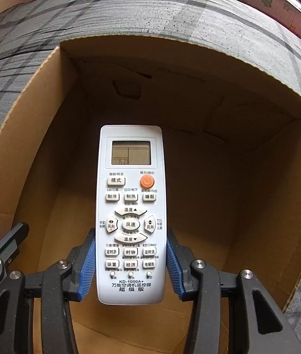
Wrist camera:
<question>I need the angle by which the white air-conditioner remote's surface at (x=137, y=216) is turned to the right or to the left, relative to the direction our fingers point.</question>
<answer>0 degrees</answer>
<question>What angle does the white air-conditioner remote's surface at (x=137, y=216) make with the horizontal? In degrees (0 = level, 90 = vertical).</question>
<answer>8 degrees</answer>
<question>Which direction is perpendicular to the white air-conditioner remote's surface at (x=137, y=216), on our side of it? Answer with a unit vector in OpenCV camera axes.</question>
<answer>[0.11, -0.26, -0.96]</answer>
